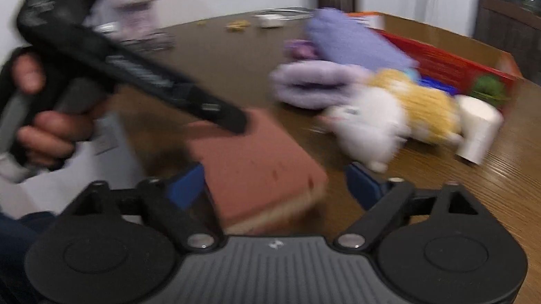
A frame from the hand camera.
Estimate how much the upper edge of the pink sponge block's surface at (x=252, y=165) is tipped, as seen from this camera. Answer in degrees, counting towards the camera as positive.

-42

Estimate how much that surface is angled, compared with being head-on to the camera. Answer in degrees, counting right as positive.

-4

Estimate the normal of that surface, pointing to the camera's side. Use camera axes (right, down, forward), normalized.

[0.00, -0.70, -0.71]

